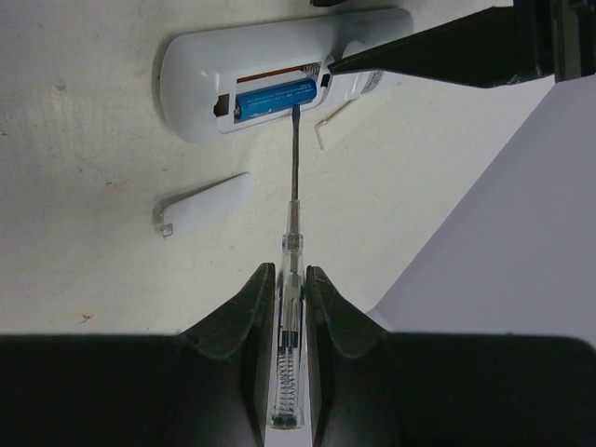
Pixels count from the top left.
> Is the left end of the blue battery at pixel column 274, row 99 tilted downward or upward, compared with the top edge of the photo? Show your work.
Ends: left column 232, row 108; right column 317, row 89
Result: down
